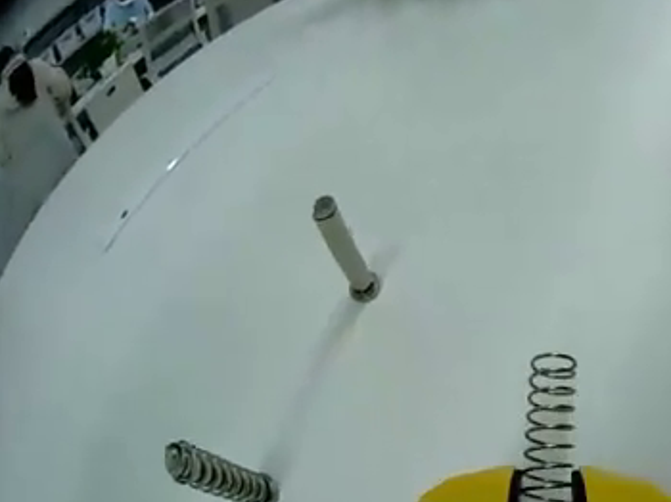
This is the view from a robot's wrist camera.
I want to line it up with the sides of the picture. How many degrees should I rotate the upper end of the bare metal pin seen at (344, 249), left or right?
turn it right by 28 degrees

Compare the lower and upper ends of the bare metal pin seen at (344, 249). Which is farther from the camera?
lower

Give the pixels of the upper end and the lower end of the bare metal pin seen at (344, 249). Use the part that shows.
(317, 198) and (372, 299)

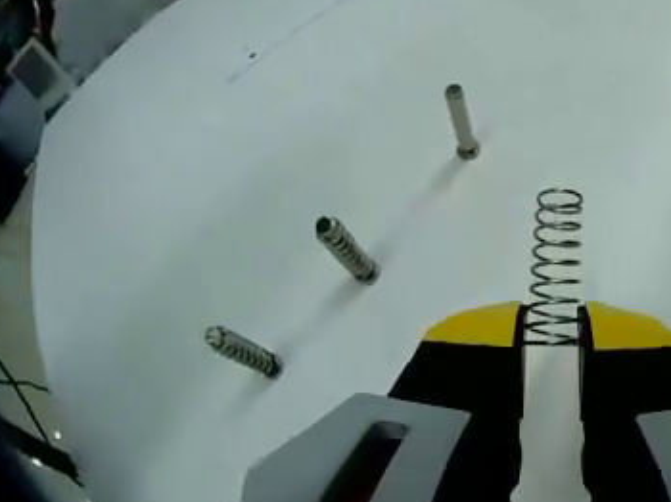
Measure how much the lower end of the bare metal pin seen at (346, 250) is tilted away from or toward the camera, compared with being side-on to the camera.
away by 50 degrees

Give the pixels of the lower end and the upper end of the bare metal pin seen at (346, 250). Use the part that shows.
(374, 280) and (319, 218)

